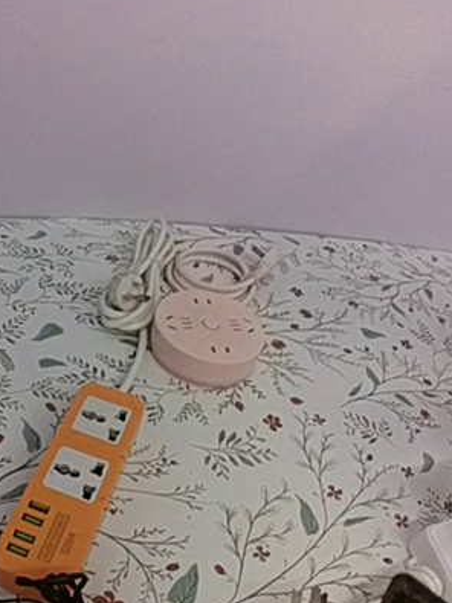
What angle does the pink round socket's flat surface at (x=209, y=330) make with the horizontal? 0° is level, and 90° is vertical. 2 deg
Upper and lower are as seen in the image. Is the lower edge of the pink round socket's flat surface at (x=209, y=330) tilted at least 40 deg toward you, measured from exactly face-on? yes
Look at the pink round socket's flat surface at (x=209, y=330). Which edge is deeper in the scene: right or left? the right edge
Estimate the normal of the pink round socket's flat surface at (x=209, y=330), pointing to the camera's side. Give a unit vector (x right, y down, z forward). (0.26, -0.77, -0.58)
